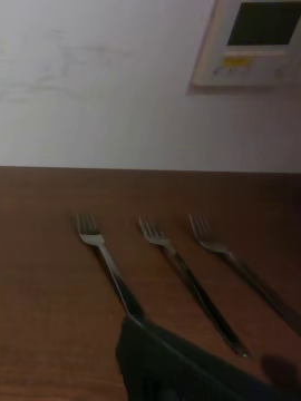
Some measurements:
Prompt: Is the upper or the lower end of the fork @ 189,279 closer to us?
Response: The lower end.

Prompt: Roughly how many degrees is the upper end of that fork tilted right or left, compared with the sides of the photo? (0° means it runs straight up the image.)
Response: 36° left.

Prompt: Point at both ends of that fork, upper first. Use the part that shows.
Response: 142,214 and 245,357

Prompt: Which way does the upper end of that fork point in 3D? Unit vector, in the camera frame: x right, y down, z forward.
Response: (-0.34, -0.49, 0.80)

